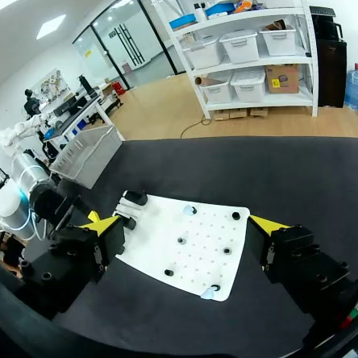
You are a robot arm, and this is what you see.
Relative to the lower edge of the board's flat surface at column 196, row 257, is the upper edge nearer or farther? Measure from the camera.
Farther

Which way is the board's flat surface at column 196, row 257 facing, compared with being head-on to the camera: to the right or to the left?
Left

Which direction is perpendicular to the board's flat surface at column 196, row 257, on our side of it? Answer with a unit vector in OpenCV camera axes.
(-0.42, -0.56, -0.72)

